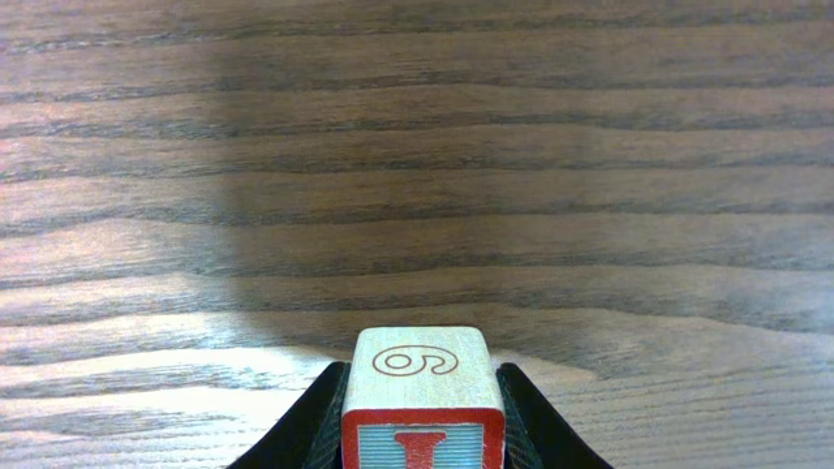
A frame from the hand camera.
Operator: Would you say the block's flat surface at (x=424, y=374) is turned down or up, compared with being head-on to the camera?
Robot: up
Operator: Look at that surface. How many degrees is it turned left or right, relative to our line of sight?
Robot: 3° left
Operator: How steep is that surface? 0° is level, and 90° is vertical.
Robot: 88°
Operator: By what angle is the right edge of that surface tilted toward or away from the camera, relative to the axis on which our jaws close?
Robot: 3° toward the camera
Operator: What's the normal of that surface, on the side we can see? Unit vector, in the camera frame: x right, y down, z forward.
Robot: x=-0.04, y=-0.95, z=-0.30
